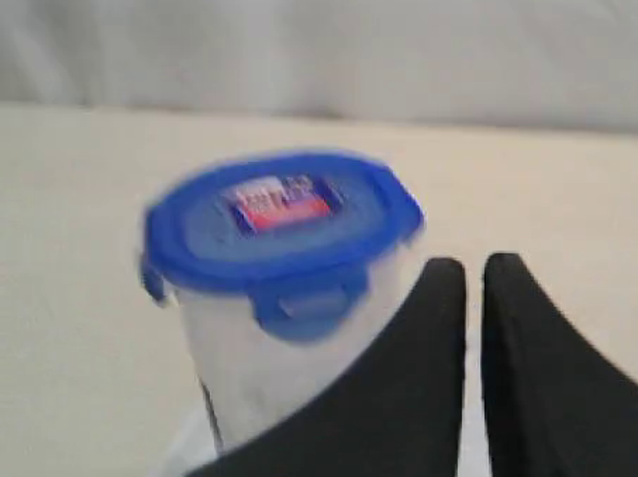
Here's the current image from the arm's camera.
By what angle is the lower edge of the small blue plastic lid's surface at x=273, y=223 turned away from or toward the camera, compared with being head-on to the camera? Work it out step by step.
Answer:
Normal (right, down, forward): [-0.05, -0.84, -0.54]
Result: 59 deg toward the camera
